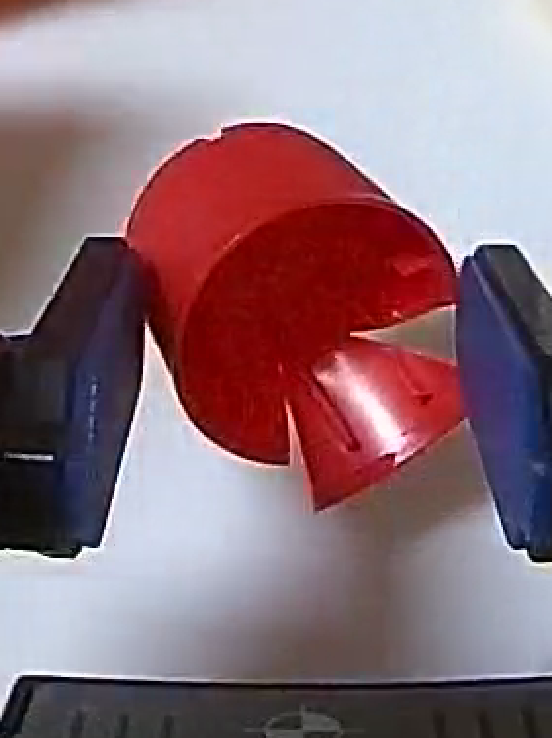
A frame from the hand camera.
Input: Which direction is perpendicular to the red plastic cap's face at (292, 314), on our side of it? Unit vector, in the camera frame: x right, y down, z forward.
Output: x=0.35, y=0.39, z=-0.85
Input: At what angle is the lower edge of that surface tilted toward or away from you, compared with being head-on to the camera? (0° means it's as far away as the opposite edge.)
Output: away by 23 deg
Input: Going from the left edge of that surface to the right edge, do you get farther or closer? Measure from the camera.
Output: farther
